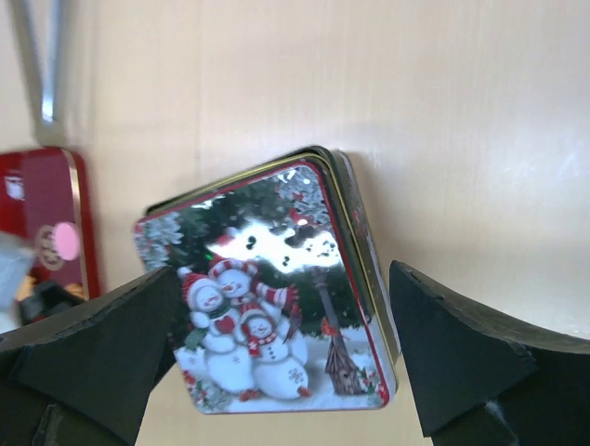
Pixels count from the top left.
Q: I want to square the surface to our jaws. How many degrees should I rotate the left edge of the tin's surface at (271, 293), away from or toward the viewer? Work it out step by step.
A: Normal (right, down, forward): x=-0.39, y=0.19, z=-0.90
Line between the fingertips: x=1.00, y=-0.01, z=-0.01
Result: Turn it 23° toward the viewer.
